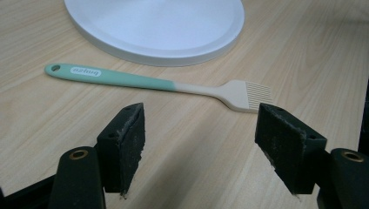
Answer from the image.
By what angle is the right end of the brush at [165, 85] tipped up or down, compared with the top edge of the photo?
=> 8 deg down
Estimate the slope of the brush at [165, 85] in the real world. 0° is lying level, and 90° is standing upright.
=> 0 deg
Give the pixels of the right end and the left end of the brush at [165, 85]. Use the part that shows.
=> [272, 100] and [44, 68]
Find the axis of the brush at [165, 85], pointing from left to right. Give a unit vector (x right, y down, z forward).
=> (0.98, 0.13, 0.14)
